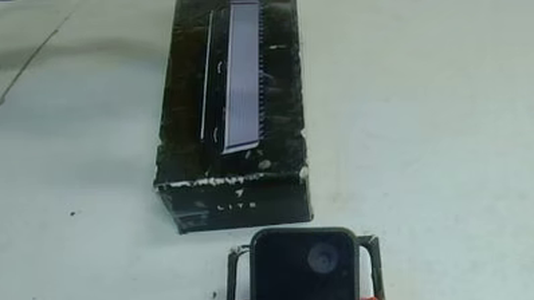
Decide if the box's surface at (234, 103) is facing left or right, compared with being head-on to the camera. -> left
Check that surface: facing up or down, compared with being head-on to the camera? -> up
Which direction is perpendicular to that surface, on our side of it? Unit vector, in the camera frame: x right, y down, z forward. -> [-0.13, -0.73, -0.68]
